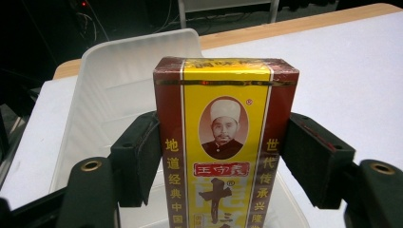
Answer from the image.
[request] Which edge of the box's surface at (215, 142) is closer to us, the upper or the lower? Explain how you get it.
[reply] Normal (right, down, forward): x=0.01, y=0.38, z=-0.93
Result: the upper edge
